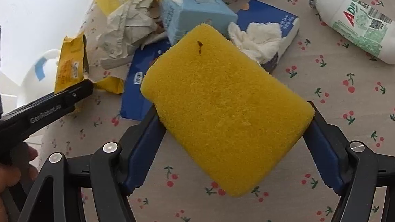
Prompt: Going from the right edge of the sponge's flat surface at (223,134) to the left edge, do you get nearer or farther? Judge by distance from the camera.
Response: Farther.

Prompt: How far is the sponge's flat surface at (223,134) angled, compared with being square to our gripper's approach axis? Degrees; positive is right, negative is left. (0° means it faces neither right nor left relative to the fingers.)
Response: -8

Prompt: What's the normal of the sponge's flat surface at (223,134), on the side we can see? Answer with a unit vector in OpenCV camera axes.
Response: (-0.27, -0.12, -0.96)

